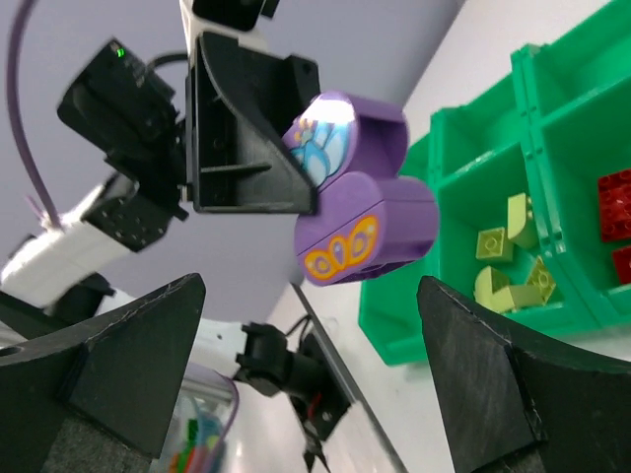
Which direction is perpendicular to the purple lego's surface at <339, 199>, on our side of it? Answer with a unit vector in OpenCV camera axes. x=-0.79, y=0.04, z=-0.61
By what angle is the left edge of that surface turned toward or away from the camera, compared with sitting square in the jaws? 50 degrees away.
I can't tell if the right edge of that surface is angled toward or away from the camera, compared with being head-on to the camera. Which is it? Toward.
